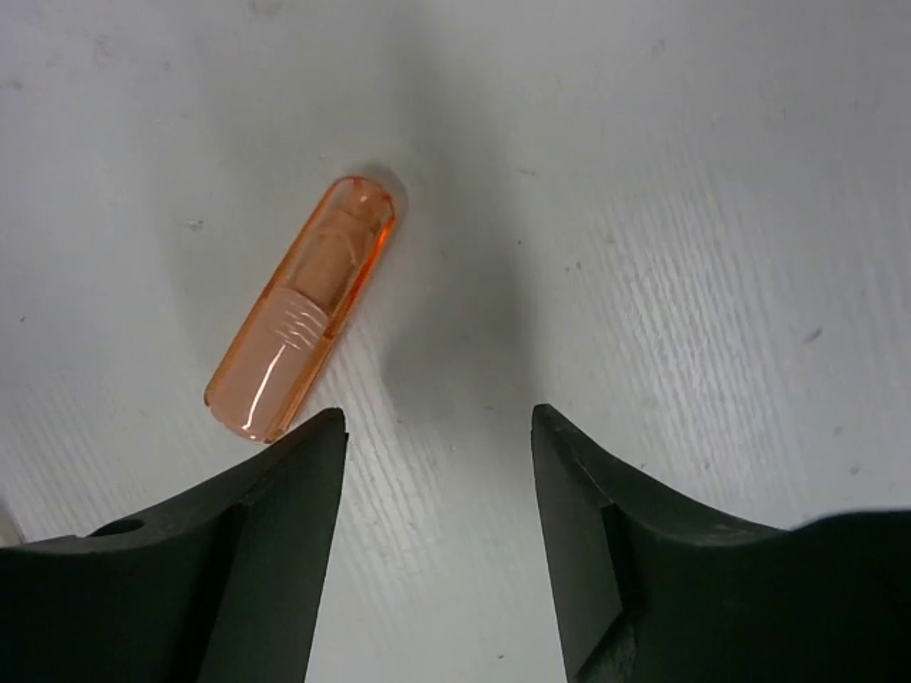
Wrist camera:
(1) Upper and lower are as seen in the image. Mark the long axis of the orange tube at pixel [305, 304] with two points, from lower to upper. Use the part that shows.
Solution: [234, 432] and [375, 180]
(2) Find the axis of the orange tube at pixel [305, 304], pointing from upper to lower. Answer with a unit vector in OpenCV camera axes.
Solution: (-0.52, 0.83, 0.18)
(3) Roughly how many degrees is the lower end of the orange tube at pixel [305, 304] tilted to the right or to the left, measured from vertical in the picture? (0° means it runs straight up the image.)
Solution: To the left by 29°.
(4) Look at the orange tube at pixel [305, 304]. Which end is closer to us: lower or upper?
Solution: The upper end.
